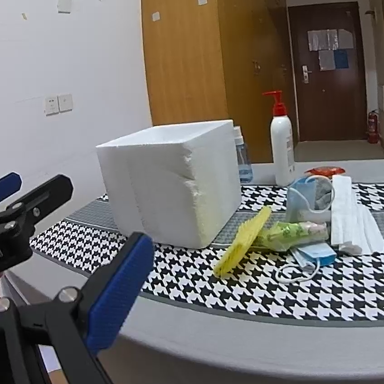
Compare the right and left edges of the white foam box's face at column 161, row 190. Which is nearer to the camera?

the right edge

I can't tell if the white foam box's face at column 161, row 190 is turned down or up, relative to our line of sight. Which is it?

down

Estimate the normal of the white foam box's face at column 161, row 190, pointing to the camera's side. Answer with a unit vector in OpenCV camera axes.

x=-0.46, y=0.39, z=-0.80

